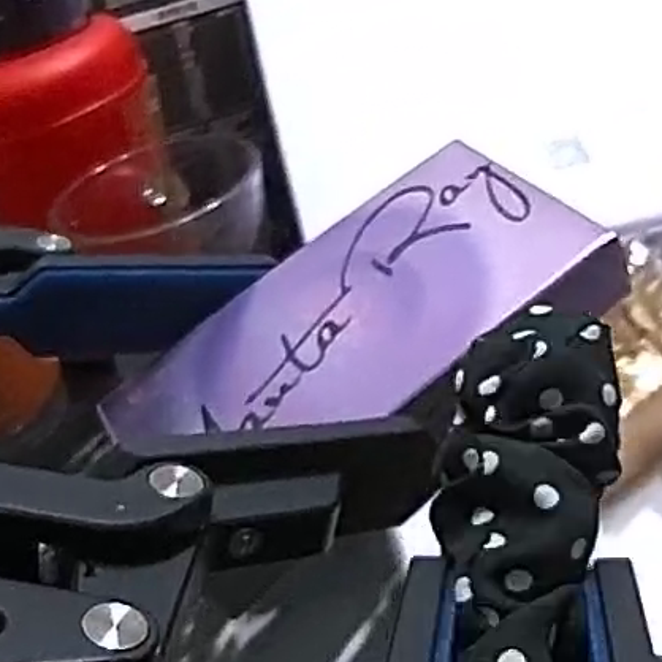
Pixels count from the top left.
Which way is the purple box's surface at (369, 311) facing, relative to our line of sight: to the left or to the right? left
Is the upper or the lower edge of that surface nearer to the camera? lower
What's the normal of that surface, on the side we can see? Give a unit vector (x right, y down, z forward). x=-0.42, y=-0.63, z=-0.65
